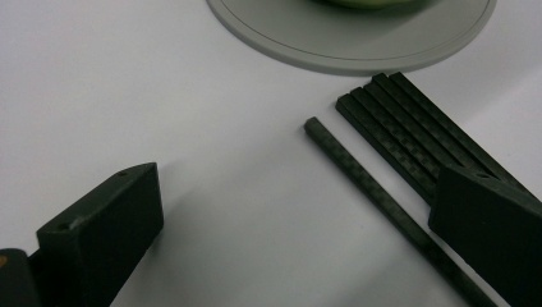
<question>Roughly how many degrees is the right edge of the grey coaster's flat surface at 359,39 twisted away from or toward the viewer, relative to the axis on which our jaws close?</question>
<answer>toward by 1 degree</answer>
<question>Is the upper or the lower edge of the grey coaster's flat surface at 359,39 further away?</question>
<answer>upper</answer>
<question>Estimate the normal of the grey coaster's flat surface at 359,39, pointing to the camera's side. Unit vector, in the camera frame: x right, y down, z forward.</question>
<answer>[-0.02, -0.39, -0.92]</answer>
